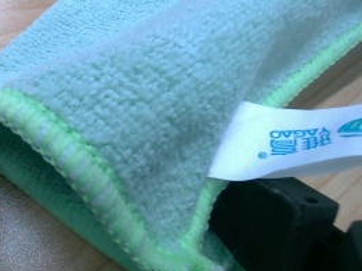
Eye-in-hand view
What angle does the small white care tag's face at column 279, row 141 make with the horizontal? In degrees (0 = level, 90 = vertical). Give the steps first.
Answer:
Normal (right, down, forward): (-0.17, -0.56, -0.81)
Up: (0.32, -0.51, -0.80)
Result: 29 degrees
